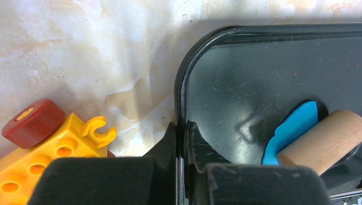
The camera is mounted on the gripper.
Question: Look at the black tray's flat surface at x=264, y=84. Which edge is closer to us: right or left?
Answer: left

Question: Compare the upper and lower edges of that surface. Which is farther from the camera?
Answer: lower

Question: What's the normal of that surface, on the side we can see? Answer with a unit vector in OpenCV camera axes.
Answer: [0.32, 0.43, -0.84]

